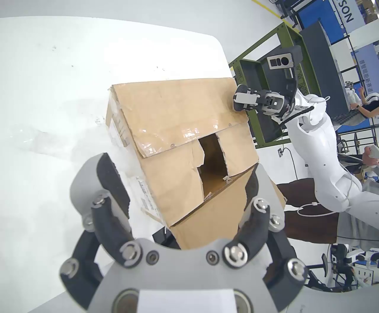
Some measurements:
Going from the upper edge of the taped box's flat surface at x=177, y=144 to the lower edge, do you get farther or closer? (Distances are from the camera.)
Closer.
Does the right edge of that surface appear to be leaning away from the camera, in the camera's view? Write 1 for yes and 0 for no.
1
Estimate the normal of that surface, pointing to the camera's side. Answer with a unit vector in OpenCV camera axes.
(0.57, -0.10, -0.81)
